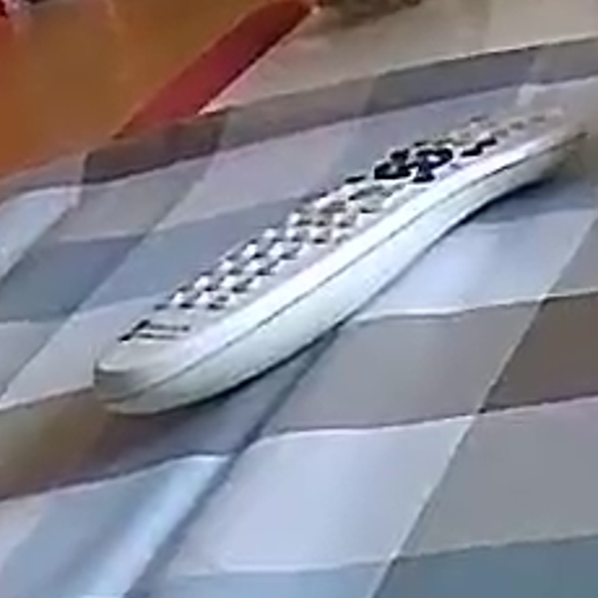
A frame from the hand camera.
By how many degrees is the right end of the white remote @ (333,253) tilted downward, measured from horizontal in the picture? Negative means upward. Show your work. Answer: Ends: right (567,110); left (107,409)
Result: -33
